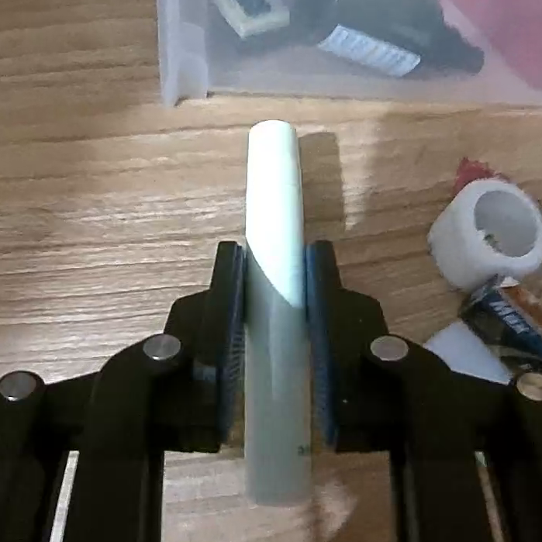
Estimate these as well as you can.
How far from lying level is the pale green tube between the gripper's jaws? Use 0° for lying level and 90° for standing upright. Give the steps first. Ends: lower 276,505; upper 275,120
Axis, upper to lower (right, down, forward): (0.00, 0.93, -0.37)
Up: (0.13, -0.37, -0.92)
Result: 0 deg
